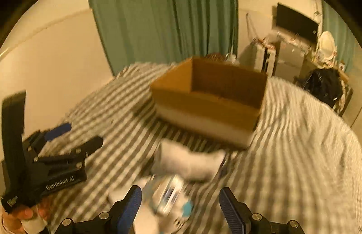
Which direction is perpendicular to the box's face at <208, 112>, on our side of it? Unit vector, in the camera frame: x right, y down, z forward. x=-0.50, y=0.60, z=-0.62
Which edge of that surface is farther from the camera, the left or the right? left
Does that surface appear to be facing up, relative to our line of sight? no
